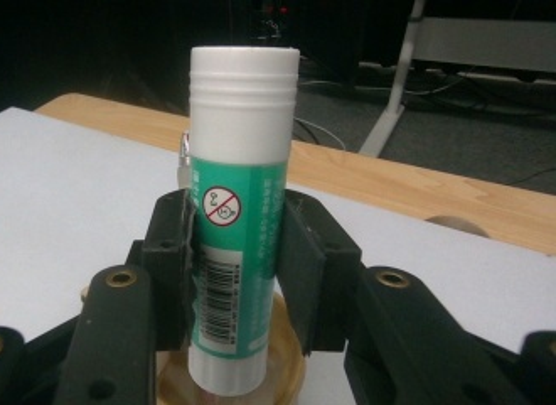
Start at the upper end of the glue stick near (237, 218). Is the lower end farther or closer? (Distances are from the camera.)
farther
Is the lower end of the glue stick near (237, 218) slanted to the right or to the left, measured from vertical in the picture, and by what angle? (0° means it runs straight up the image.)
4° to the left
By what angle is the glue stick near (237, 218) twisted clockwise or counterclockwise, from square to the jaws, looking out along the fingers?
1° clockwise
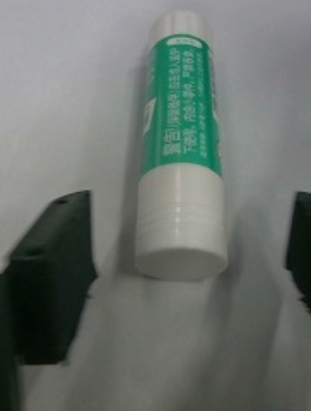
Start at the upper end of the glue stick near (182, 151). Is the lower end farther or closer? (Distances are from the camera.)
closer
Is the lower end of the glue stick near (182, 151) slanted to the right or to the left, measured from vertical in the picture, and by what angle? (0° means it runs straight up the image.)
1° to the right
